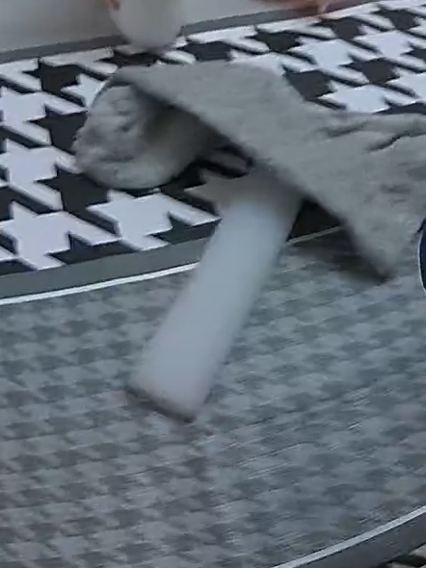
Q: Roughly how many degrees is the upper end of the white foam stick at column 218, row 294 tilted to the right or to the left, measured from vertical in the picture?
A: right by 27 degrees
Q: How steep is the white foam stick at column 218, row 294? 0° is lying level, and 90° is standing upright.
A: 0 degrees
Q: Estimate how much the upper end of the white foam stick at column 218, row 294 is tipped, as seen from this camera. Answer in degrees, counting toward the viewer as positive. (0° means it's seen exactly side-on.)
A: -29
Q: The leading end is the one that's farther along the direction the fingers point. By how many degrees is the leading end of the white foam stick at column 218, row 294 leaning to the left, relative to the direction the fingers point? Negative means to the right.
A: -28
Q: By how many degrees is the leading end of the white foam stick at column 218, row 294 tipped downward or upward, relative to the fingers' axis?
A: up by 22 degrees
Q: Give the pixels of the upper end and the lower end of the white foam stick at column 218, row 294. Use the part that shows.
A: column 275, row 177 and column 157, row 408
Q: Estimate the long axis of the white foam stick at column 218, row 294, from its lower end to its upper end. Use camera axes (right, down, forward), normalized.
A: x=0.40, y=-0.79, z=0.48
